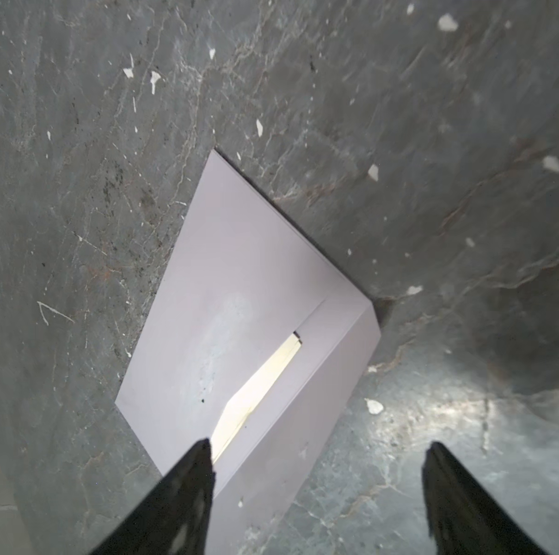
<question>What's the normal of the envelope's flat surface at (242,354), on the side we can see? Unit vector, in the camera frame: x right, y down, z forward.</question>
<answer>x=-0.57, y=0.18, z=-0.80</answer>
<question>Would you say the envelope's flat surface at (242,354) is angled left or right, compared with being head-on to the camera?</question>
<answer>left</answer>
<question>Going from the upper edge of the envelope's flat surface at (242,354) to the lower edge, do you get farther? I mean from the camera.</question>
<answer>yes</answer>
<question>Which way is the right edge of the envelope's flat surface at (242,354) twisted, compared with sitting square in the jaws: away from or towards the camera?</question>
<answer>towards the camera</answer>
